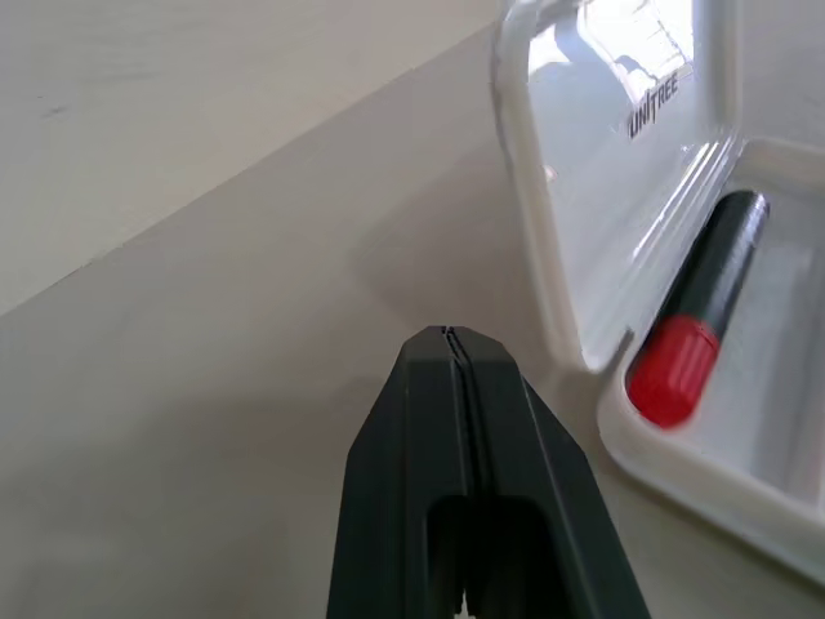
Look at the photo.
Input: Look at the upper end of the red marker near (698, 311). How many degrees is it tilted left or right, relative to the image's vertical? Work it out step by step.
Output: Ends: upper (750, 191); lower (650, 421)
Result: right by 24°
